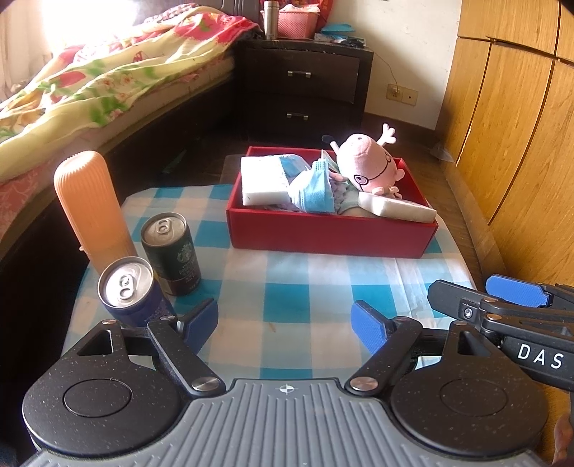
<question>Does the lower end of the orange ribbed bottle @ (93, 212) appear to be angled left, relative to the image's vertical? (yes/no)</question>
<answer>no</answer>
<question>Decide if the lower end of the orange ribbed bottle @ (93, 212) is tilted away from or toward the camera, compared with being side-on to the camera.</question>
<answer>away</answer>
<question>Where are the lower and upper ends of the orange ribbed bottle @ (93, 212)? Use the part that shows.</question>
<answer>(119, 266) and (72, 156)</answer>
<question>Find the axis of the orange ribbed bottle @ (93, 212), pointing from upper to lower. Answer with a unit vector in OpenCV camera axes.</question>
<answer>x=-0.05, y=0.75, z=0.66</answer>
